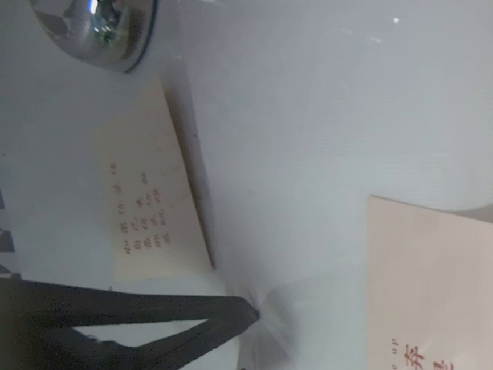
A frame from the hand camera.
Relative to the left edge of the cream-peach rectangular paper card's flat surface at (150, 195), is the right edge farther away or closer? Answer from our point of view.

closer

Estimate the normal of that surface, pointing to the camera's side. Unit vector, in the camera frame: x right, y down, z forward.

[-0.92, -0.01, -0.40]

